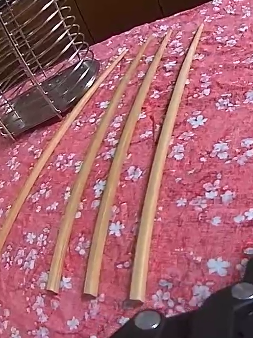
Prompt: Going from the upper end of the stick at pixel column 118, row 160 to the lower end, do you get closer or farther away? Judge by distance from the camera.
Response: Closer.

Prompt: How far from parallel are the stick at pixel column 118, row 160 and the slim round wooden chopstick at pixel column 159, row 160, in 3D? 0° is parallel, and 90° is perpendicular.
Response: 1 degree.

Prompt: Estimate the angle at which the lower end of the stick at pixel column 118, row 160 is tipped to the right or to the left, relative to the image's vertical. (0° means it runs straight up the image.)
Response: 17 degrees to the left.

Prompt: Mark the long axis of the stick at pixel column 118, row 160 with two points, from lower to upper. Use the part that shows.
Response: column 89, row 295 and column 169, row 32

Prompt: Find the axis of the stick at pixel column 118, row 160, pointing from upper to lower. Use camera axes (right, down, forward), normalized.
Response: x=-0.23, y=0.78, z=-0.58

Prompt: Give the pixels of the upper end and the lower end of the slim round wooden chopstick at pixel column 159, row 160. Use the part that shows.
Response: column 201, row 24 and column 136, row 300

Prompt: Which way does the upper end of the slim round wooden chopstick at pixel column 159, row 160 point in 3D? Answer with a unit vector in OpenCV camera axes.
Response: x=0.25, y=-0.79, z=0.57

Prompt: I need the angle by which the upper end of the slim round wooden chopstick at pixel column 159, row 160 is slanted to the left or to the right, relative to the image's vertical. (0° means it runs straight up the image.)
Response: 13 degrees to the right.

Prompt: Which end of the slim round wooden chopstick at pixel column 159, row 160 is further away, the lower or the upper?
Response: The upper end.

